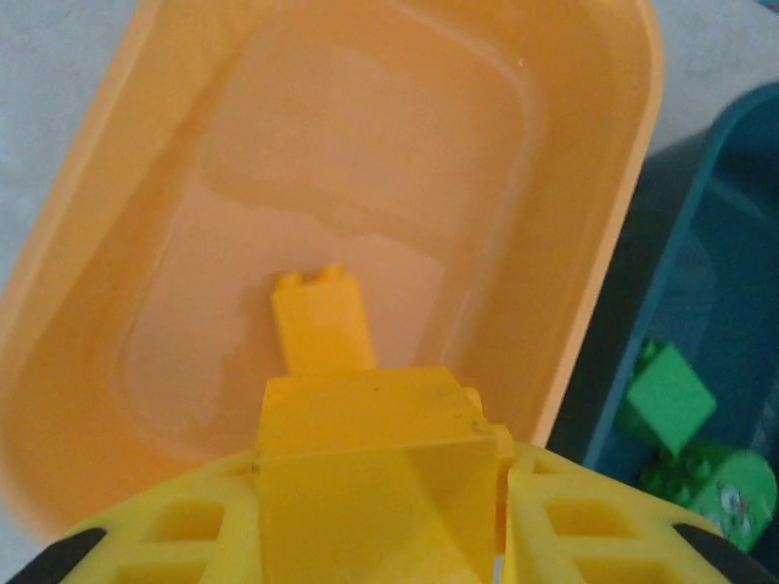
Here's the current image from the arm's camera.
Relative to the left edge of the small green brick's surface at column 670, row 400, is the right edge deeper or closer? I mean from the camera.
Deeper.

